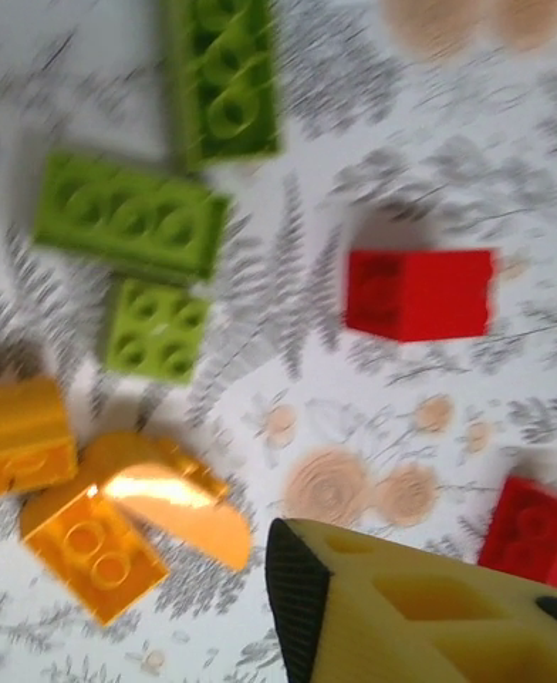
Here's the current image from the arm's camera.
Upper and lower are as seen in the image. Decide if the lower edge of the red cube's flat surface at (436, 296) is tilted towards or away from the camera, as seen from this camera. Away
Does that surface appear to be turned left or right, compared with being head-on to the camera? Right
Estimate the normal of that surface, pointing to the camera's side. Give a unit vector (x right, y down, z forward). [0.48, 0.17, -0.86]
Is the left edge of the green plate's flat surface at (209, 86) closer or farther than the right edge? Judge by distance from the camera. Closer
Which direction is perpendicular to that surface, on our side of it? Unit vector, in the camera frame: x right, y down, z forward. [0.48, 0.21, -0.85]
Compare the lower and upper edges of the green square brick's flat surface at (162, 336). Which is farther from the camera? Lower
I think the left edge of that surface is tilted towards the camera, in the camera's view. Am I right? Yes
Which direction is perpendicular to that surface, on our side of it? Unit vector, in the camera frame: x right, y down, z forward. [0.48, 0.17, -0.86]
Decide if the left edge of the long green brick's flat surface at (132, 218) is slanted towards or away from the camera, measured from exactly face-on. Towards
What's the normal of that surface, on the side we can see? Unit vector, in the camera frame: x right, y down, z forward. [0.49, 0.22, -0.84]
